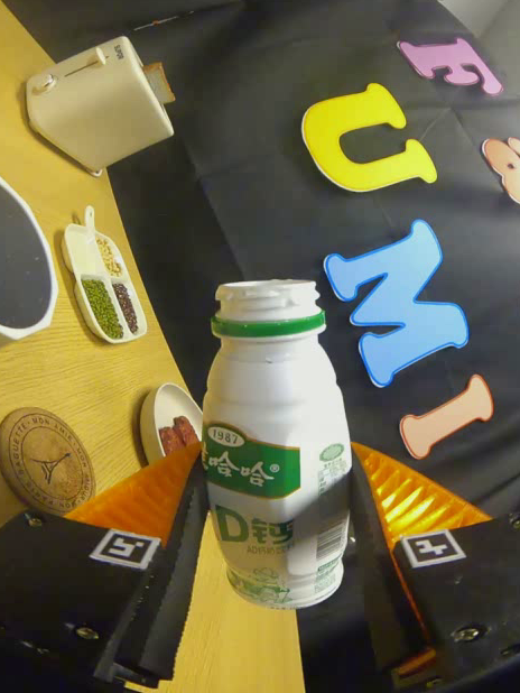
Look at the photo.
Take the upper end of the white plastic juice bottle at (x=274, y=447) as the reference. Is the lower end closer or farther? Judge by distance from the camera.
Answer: Farther
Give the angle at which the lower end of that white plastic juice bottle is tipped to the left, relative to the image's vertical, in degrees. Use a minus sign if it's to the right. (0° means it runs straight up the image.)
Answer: -4
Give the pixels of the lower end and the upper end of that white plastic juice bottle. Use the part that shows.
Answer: (x=285, y=608) and (x=265, y=280)
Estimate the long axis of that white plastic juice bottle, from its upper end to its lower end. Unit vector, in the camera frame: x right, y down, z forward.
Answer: (0.04, 0.99, 0.11)
